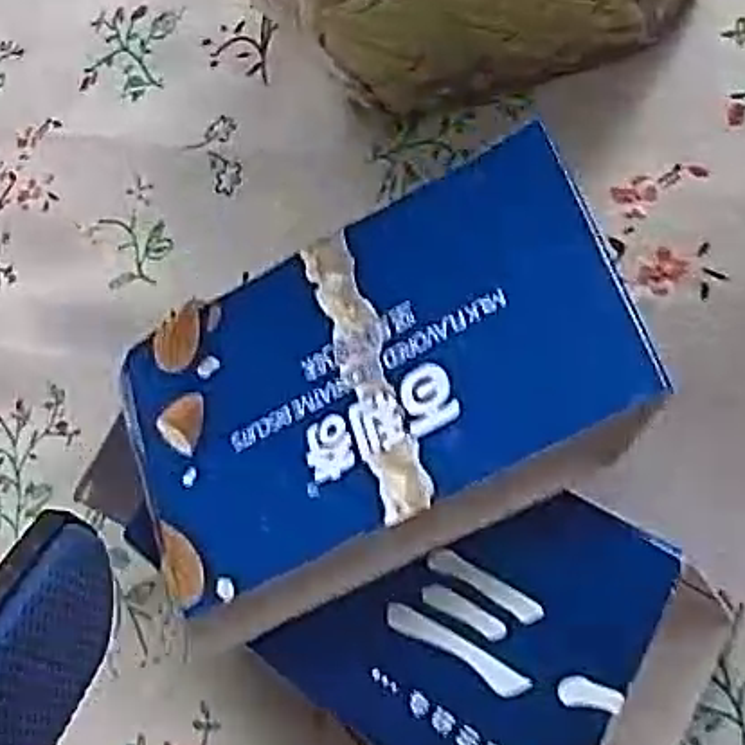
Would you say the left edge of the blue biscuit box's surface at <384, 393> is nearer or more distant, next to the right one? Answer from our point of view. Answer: More distant
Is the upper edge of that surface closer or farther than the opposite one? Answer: Farther
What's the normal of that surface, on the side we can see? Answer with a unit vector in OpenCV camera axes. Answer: [-0.49, -0.30, -0.82]
